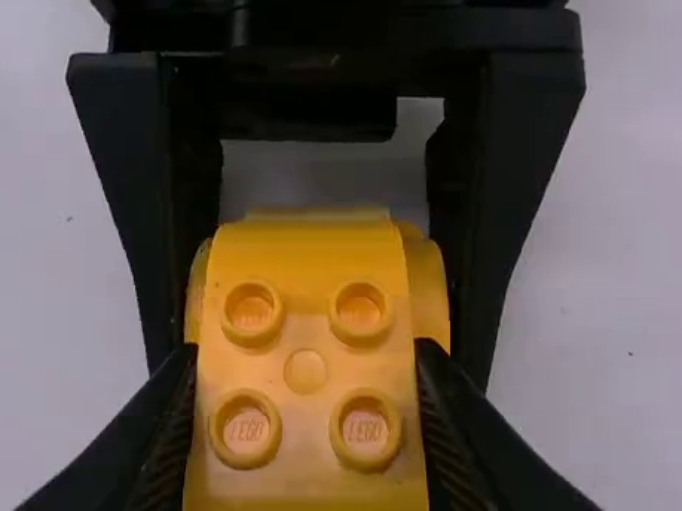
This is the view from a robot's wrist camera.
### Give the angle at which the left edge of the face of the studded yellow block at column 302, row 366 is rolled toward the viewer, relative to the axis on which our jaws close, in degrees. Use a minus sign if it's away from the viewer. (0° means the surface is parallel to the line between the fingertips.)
0

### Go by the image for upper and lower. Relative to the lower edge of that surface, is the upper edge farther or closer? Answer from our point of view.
Farther.

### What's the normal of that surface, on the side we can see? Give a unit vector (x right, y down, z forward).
(0.04, -0.42, -0.91)

